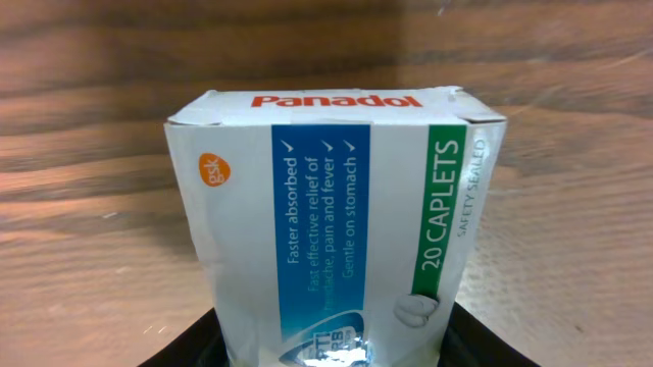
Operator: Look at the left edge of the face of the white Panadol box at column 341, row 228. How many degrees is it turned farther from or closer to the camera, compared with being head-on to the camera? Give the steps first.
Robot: Normal (right, down, forward): x=0.01, y=0.38, z=-0.92
Result: Closer by 3 deg.
